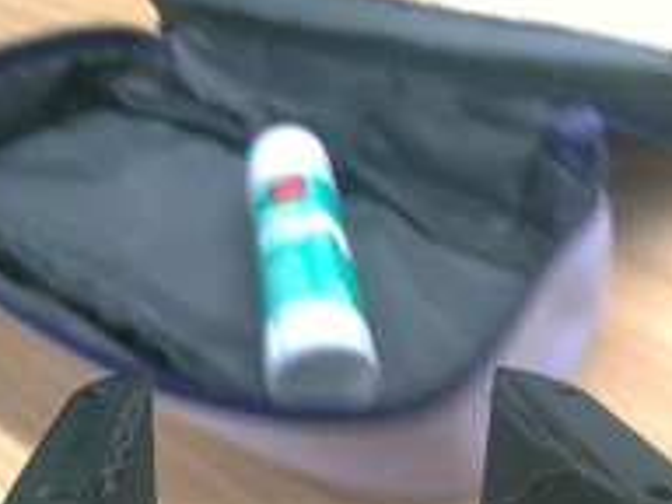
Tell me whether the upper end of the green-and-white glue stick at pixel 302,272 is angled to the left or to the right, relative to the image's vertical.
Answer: To the left
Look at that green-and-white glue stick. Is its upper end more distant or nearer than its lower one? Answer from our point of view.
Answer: More distant
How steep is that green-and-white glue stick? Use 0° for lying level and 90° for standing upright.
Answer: 2°
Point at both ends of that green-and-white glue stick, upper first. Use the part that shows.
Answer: 281,122 and 323,415
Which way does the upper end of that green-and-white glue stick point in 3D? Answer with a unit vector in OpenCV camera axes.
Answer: (-0.12, -0.58, 0.80)
